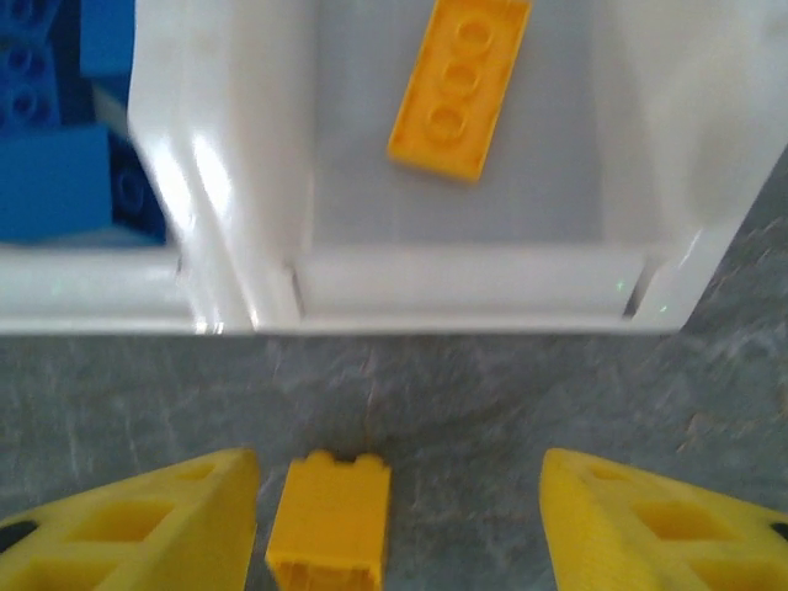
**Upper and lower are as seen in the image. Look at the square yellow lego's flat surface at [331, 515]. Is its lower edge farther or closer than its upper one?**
Closer

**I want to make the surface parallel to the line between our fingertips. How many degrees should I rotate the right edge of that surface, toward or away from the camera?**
Turn it 1° away from the camera

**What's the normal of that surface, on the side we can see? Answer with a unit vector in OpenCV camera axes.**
(-0.03, -0.75, -0.67)

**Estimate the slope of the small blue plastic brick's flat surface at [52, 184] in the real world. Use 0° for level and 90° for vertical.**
1°

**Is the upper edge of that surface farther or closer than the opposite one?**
Farther

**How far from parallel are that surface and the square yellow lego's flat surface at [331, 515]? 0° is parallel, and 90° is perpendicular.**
44°

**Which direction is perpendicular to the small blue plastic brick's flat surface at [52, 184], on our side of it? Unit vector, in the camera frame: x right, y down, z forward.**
(-0.05, -0.08, -1.00)

